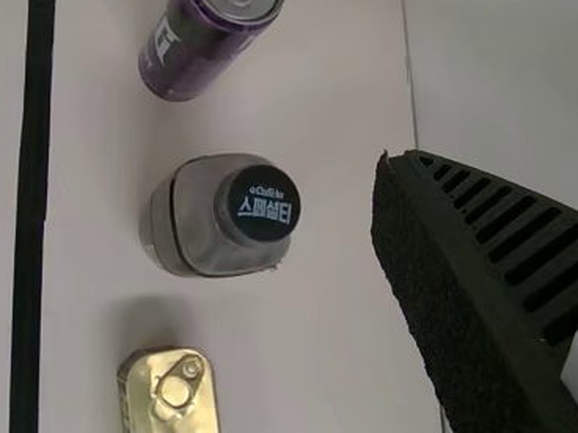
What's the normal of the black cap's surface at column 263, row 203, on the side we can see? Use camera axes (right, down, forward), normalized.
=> [0.39, -0.08, -0.92]
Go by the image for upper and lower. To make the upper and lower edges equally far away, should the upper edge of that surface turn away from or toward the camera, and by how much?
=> Turn it 6° toward the camera
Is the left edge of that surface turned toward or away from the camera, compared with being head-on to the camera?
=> Toward the camera
